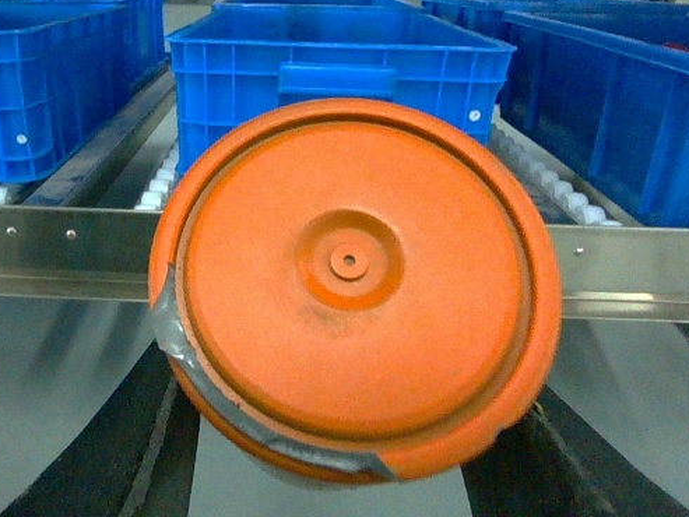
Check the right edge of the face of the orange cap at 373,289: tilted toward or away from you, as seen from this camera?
away from me
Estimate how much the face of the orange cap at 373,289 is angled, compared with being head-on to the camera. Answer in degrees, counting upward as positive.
3
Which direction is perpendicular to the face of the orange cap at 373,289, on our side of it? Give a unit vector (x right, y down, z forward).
x=0.12, y=-0.11, z=-0.99
